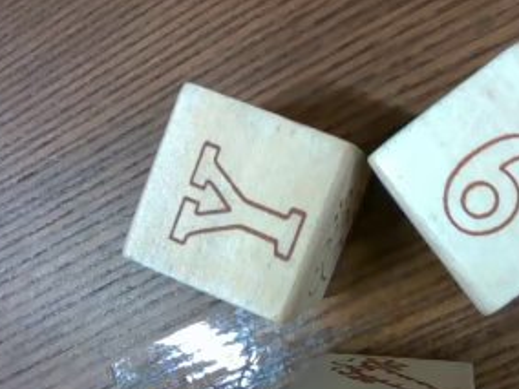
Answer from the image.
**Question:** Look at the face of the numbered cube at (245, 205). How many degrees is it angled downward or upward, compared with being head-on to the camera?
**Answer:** Up by 2 deg.

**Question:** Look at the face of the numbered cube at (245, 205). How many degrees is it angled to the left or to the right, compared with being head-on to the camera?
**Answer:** Left by 20 deg.

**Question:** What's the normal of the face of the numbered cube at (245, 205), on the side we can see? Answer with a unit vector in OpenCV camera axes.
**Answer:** [-0.33, -0.04, -0.94]

